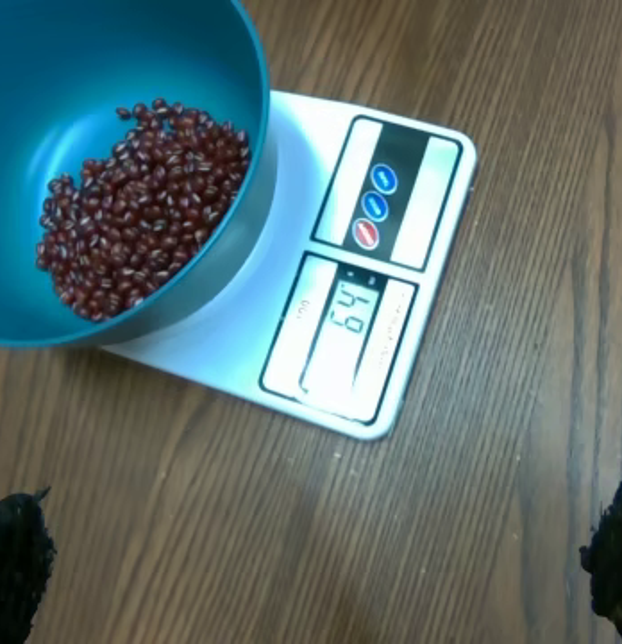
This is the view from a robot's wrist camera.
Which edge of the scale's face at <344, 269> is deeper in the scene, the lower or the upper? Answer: upper
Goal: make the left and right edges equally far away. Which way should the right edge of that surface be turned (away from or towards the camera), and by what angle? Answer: turn it away from the camera by 6°
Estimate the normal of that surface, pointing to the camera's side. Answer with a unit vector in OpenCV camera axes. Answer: x=-0.15, y=-0.21, z=-0.97
